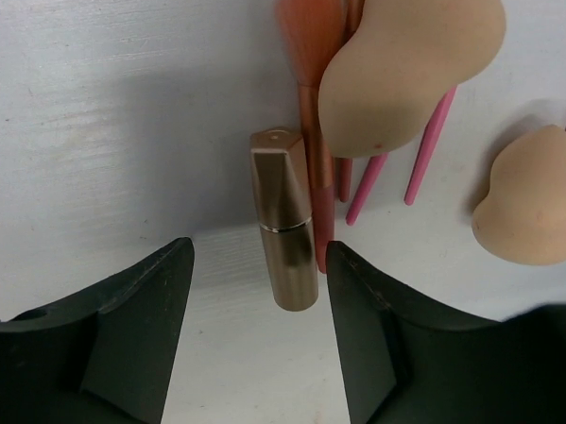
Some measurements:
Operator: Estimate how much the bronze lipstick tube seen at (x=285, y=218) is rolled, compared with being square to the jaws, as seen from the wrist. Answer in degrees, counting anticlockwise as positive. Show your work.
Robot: Ends: upper (x=274, y=128); lower (x=297, y=311)
Axis, lower to upper (right, down, forward): [-0.10, -0.80, -0.60]
Fingers: [-0.01, -0.79, 0.62]
Result: 7
